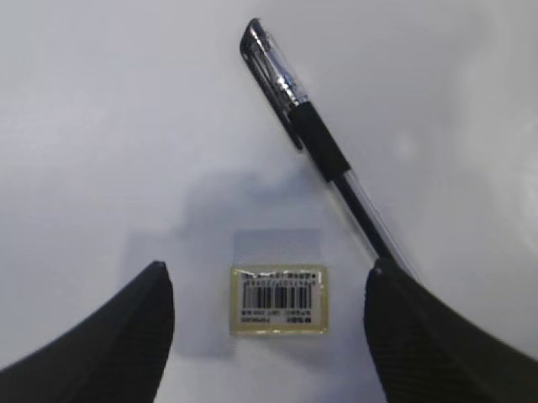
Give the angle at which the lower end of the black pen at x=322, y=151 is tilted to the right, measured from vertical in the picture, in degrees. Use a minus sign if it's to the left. 33
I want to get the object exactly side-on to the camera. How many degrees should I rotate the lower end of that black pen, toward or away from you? turn it away from me by 9 deg
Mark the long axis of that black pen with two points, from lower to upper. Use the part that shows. x=404, y=274 and x=242, y=27
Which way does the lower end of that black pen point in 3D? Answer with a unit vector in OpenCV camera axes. [0.52, 0.84, -0.11]
